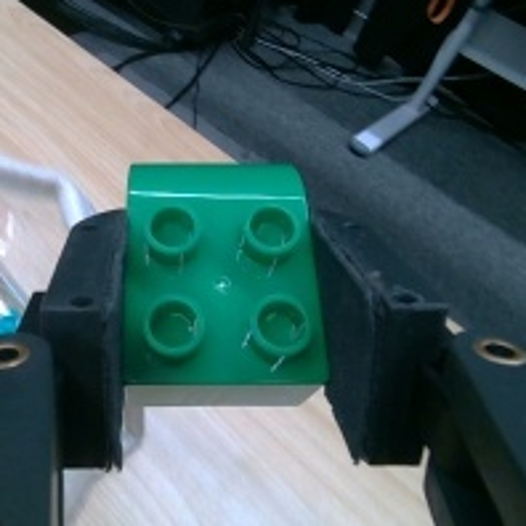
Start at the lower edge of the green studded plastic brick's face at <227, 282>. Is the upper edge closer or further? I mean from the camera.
further
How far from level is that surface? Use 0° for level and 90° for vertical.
24°
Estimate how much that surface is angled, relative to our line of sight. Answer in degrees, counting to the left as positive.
-7
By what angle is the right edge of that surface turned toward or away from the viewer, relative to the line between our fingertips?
0°
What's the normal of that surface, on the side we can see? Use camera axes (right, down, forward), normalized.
[0.17, -0.31, -0.93]
